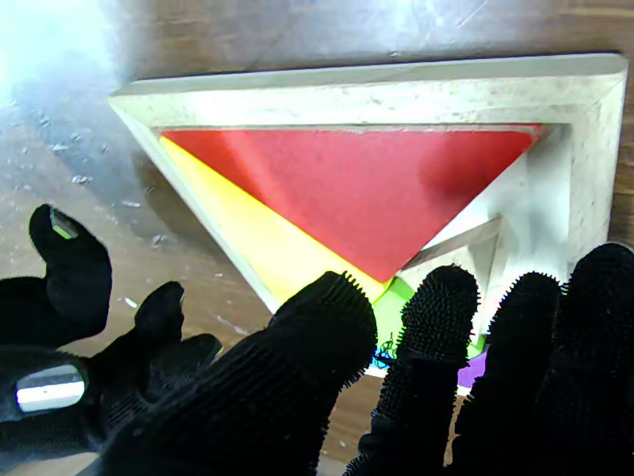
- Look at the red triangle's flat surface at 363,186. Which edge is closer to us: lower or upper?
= Upper.
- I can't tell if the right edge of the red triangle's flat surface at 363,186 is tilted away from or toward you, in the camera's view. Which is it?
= Toward.
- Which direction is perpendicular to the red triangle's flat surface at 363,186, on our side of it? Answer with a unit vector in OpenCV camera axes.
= [-0.48, 0.67, -0.57]
